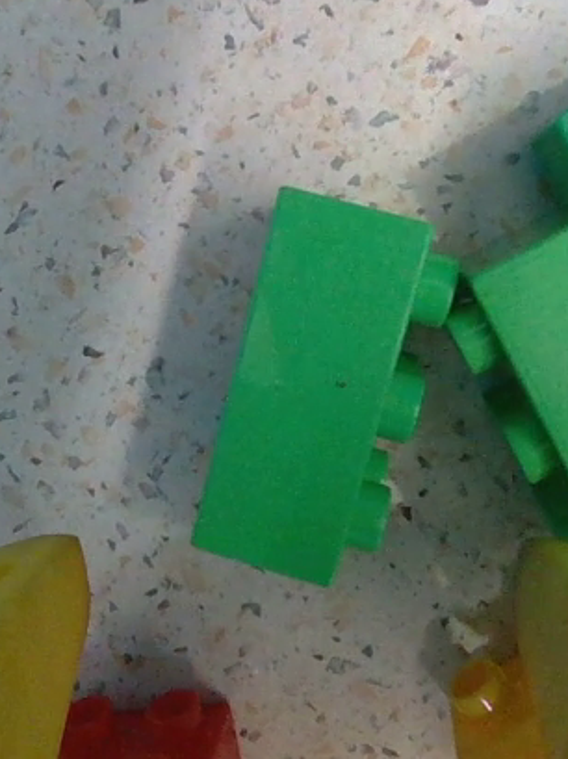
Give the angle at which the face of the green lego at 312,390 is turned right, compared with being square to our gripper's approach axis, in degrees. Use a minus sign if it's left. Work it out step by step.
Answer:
Normal (right, down, forward): x=-0.13, y=0.21, z=-0.97
Fingers: x=0.02, y=-0.53, z=0.85
Result: -6
